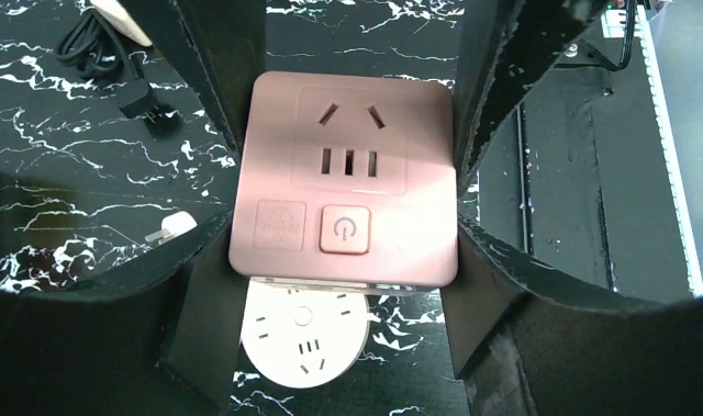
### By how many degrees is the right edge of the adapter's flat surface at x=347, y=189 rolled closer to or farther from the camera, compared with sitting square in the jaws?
farther from the camera by 1°

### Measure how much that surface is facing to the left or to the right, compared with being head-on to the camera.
to the right by 1°

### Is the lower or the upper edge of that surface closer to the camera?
the lower edge

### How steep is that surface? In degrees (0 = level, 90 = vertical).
9°

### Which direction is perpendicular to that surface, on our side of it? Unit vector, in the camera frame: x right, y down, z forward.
x=0.03, y=-0.23, z=-0.97

